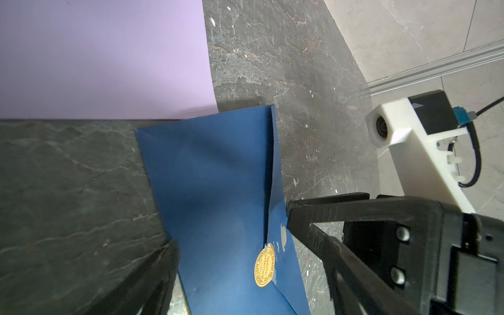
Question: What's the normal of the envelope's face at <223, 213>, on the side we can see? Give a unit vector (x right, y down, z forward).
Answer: (0.70, -0.06, -0.71)

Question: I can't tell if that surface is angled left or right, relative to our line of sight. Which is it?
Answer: Right.

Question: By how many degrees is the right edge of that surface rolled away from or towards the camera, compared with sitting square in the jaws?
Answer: Away from the camera by 45°.

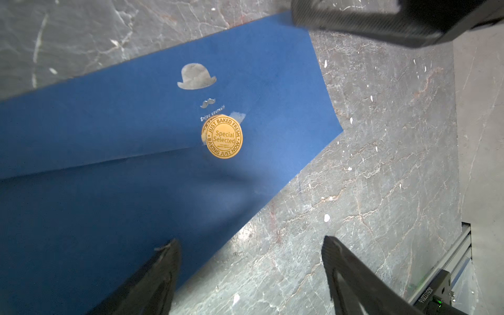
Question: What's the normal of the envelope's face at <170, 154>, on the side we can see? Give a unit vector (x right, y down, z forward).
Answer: (0.51, 0.02, -0.86)

